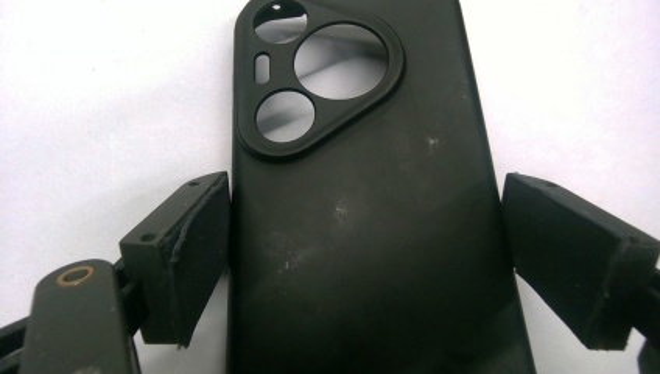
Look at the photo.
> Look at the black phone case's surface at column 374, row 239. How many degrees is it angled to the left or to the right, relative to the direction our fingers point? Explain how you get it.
Normal (right, down, forward): (-0.03, -0.25, -0.97)
Fingers: (0.00, -0.30, 0.95)
Result: Left by 2°
